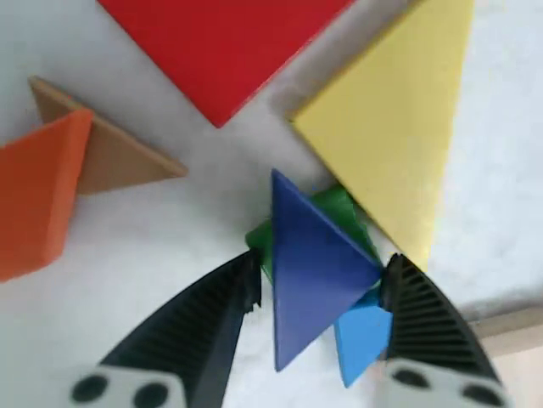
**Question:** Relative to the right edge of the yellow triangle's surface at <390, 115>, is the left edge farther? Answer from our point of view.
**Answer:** no

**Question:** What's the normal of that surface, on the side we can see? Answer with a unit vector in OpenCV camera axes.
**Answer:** [0.09, 0.29, -0.95]

